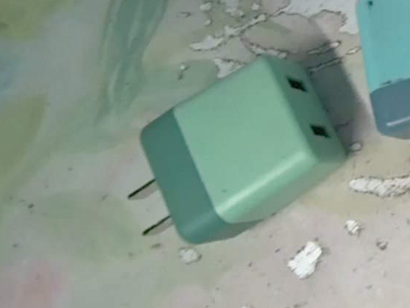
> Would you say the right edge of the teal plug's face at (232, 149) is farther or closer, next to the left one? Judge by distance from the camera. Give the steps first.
Normal (right, down, forward): [-0.59, -0.06, -0.81]
Result: closer
